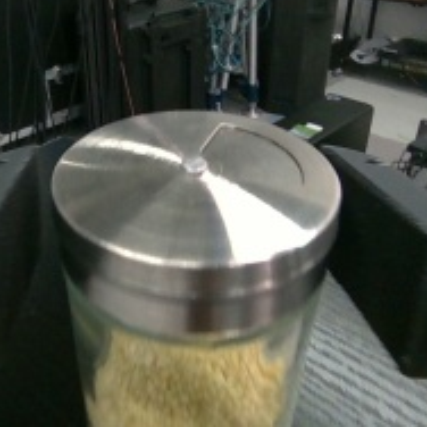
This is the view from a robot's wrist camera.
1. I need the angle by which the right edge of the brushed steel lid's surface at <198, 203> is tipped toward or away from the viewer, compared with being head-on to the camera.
4° away
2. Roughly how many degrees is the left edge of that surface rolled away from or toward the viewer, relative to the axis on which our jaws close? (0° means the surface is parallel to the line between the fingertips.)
2° away
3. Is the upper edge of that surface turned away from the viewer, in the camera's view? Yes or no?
yes
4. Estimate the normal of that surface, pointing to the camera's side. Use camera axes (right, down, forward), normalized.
(0.06, -0.78, -0.63)
